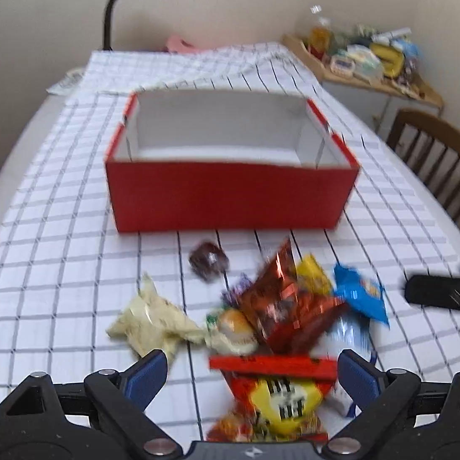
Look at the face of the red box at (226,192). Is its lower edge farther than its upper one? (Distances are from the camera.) Yep.
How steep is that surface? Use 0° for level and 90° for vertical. 86°.
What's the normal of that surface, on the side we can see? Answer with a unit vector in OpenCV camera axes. x=0.09, y=0.76, z=-0.64
